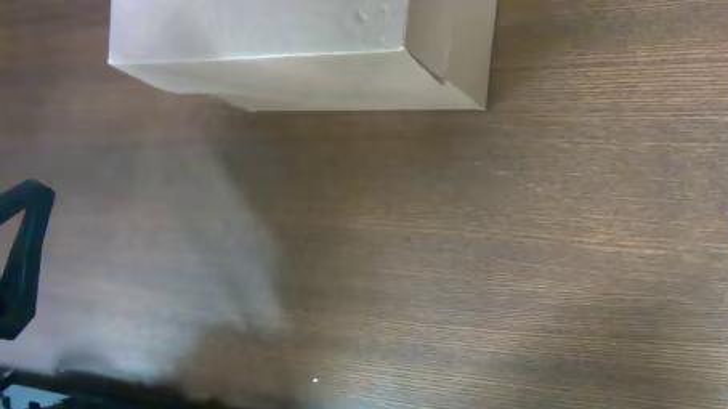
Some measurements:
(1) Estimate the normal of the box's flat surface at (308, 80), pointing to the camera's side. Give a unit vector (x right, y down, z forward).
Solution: x=-0.08, y=1.00, z=-0.05
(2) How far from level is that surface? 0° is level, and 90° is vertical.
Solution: 88 degrees
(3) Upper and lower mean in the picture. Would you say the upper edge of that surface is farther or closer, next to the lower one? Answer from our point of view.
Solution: closer
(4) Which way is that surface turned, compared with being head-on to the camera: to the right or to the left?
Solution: to the left
